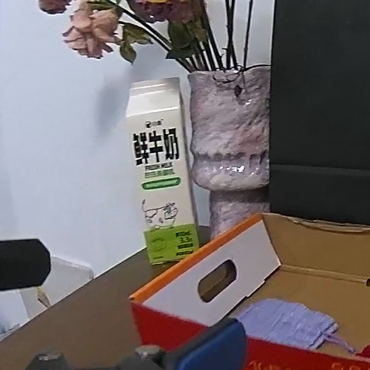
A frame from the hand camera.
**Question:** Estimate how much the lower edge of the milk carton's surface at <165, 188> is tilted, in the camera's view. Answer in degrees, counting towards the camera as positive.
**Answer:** -14

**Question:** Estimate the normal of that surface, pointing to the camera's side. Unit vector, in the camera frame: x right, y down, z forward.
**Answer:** (-0.07, 0.24, -0.97)

